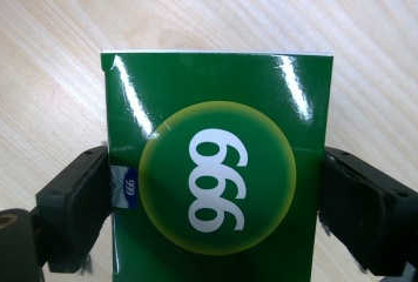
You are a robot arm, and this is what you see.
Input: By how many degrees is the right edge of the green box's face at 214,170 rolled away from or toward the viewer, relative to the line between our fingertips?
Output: toward by 1°
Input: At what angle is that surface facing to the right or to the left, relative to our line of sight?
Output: right by 5°
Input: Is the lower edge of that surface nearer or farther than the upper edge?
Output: farther
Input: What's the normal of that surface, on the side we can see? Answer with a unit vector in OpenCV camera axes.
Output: (0.06, 0.17, -0.98)
